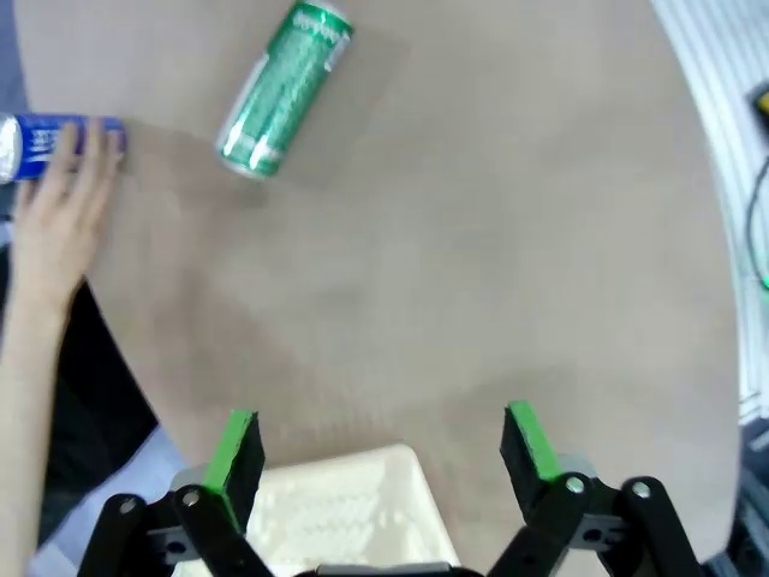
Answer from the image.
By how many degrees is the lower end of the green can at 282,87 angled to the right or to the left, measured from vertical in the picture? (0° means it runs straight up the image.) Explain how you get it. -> Ends: lower 238,171; upper 331,7
Result: Left by 30 deg.
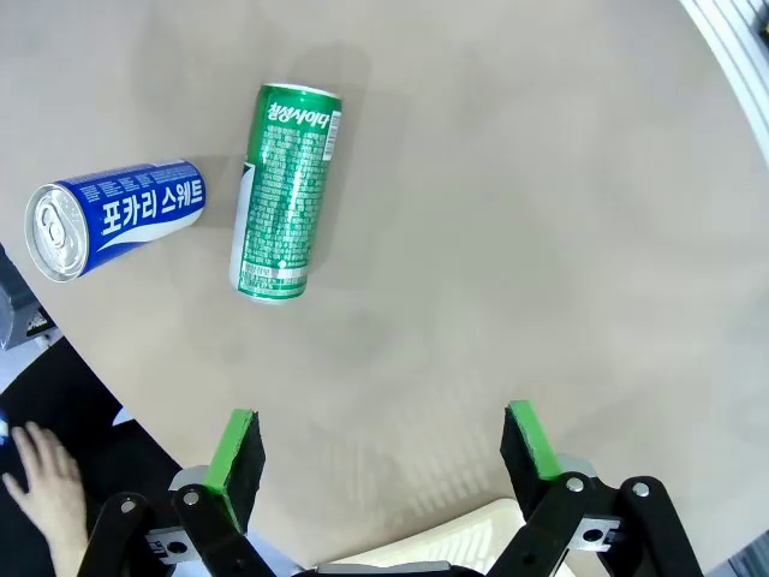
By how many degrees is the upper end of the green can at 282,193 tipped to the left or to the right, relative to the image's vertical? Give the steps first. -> Ends: upper 303,86; lower 265,300
Result: Right by 10 deg.
